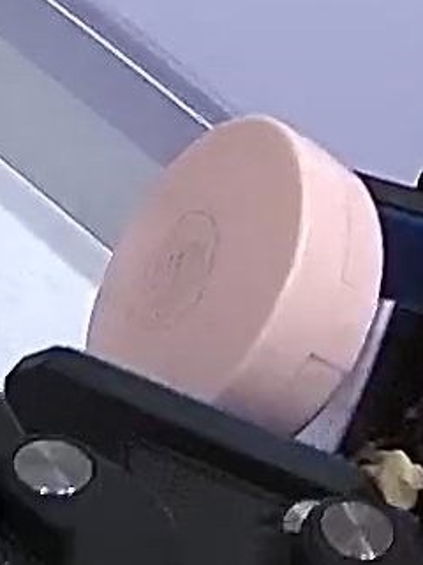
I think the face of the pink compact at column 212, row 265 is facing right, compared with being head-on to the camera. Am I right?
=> No
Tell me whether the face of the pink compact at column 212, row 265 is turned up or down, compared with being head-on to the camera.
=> Up
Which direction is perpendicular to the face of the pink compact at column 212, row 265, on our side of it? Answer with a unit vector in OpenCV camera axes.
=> x=-0.70, y=-0.37, z=-0.61
